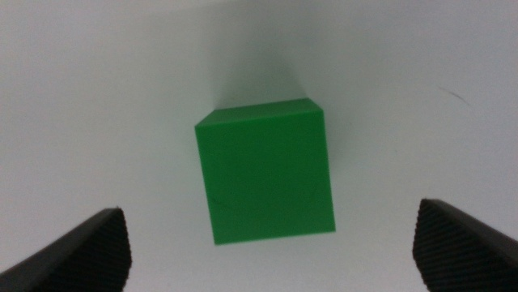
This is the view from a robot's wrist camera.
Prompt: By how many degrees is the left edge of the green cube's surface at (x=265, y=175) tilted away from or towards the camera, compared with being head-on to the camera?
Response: 0°.

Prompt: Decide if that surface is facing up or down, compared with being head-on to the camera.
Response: Down.

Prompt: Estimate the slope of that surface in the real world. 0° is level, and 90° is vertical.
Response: 1°.

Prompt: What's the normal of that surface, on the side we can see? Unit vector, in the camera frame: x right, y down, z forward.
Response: [-0.02, 0.20, -0.98]

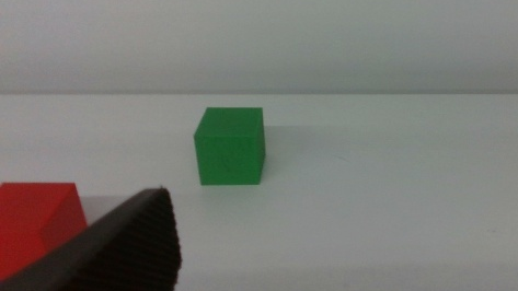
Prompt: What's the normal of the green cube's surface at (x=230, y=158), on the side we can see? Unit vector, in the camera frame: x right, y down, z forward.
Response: [-0.11, 0.57, -0.81]

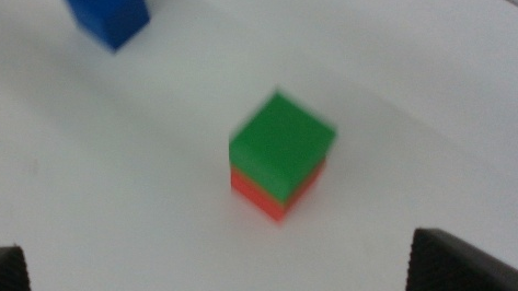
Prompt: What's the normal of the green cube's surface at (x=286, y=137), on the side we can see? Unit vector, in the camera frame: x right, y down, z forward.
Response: [0.01, -0.28, -0.96]

